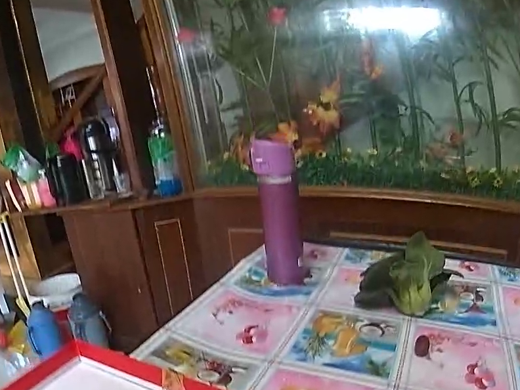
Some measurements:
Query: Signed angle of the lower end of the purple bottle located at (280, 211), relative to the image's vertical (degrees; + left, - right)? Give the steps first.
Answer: Ends: lower (286, 285); upper (271, 137)
Result: -6
